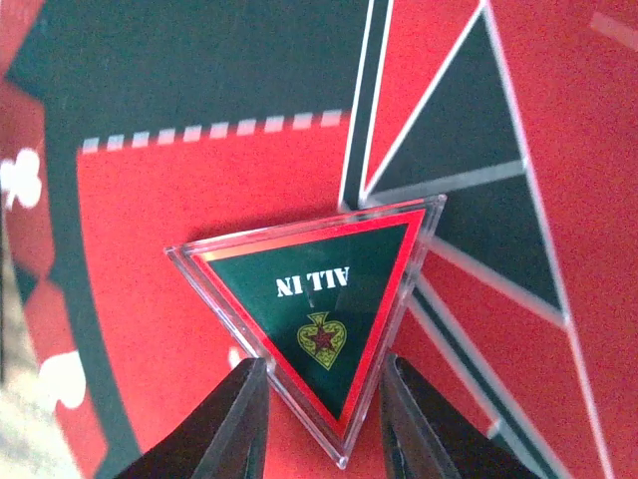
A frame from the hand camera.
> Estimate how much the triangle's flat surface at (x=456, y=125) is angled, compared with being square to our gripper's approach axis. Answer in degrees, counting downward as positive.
-25
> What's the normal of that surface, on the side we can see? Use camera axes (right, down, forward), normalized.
(-0.11, 0.00, -0.99)
